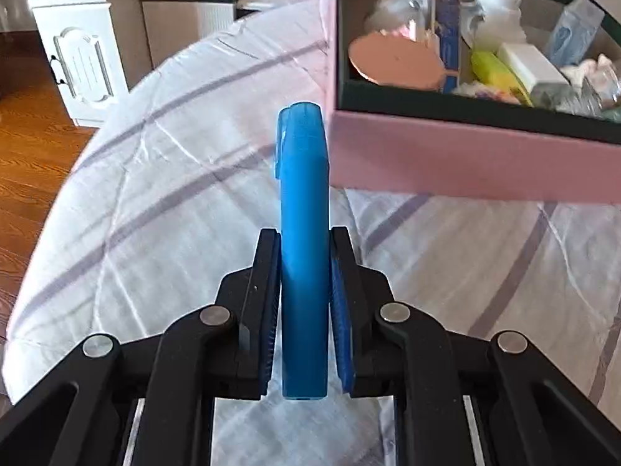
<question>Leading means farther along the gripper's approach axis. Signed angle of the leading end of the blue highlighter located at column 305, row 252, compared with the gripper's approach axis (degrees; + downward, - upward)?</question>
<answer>-62</answer>
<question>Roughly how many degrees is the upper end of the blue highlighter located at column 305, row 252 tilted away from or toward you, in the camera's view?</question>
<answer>Toward by 4°</answer>
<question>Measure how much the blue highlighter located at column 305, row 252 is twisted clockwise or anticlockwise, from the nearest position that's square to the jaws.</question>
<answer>Clockwise by 1°</answer>
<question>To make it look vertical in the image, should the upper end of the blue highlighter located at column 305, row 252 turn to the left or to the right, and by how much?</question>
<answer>Turn it left by 1°</answer>
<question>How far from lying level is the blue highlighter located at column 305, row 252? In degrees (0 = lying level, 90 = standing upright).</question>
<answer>33°</answer>
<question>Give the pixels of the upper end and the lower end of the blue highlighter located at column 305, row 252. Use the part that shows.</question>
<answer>column 307, row 102 and column 303, row 399</answer>
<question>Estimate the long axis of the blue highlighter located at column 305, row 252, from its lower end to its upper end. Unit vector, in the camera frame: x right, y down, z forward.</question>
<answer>x=0.01, y=-1.00, z=-0.01</answer>
